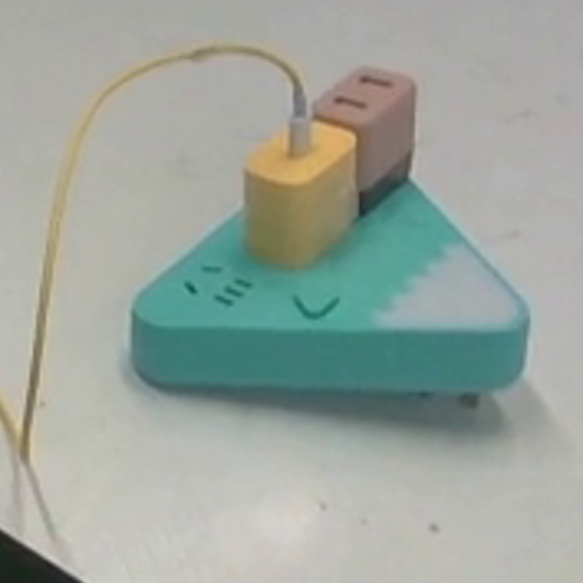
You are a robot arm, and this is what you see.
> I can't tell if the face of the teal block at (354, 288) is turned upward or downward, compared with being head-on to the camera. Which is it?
up
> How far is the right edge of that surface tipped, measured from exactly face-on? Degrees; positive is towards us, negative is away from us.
-7
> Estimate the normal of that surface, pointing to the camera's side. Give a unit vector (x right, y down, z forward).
[0.05, -0.74, -0.67]
